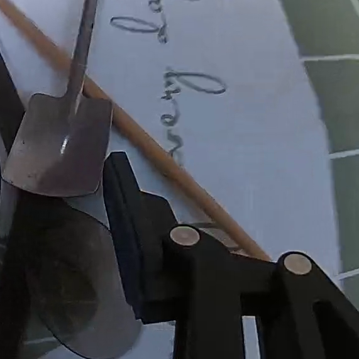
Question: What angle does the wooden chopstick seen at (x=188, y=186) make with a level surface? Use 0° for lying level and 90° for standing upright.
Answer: 0°

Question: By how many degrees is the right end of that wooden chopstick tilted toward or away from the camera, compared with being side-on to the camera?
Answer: toward the camera by 2°

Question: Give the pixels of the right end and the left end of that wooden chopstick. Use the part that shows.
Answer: (x=266, y=263) and (x=109, y=108)

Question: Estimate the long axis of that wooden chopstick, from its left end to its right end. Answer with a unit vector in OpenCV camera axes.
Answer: [0.71, 0.70, -0.07]

